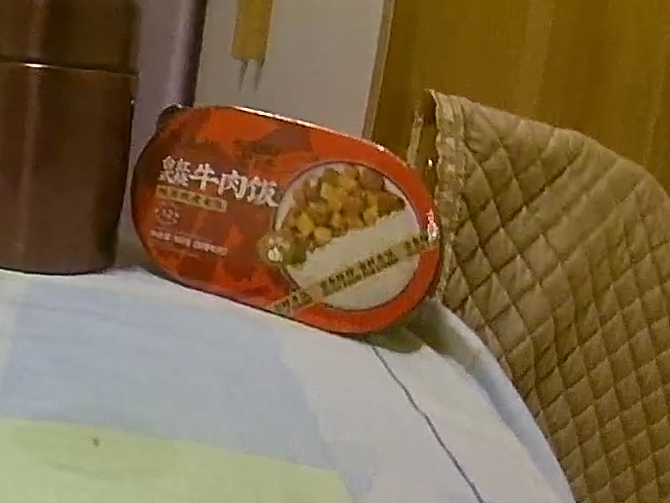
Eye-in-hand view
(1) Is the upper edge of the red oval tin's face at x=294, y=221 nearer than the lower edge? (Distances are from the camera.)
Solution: no
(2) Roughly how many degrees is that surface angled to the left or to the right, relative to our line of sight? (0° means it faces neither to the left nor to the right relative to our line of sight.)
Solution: 6° left
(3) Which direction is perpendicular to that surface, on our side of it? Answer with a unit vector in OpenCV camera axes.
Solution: [-0.05, -0.12, -0.99]
